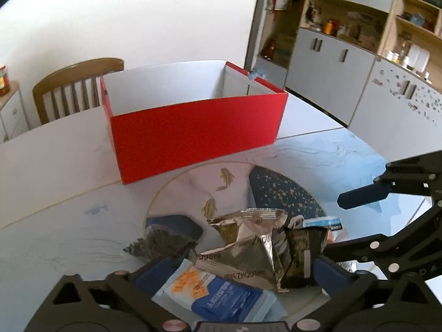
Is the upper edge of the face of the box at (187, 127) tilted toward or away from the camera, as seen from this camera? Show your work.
Normal (right, down, forward): [0.49, 0.62, -0.62]
Result: Toward

